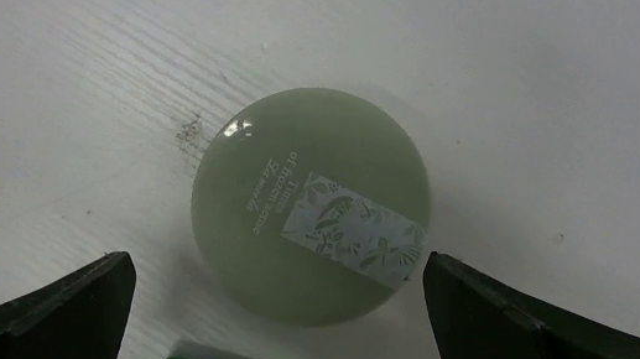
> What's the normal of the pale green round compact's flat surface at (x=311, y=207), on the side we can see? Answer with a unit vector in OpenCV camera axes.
x=0.09, y=0.06, z=-0.99
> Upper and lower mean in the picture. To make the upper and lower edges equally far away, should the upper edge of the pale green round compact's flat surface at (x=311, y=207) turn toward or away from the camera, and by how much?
Turn it 7 deg away from the camera
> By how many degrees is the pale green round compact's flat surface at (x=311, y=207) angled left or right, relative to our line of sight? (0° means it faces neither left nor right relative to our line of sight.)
4 deg right
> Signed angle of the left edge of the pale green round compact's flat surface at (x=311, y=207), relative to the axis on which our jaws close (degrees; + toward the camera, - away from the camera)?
1
